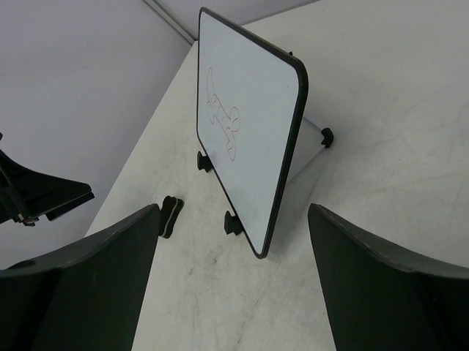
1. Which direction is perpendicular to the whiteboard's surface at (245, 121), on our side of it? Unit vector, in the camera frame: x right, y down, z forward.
(-0.94, 0.12, -0.31)
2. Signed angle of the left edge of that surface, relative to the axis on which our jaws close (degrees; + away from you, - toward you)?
70
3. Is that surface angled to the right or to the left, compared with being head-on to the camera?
left
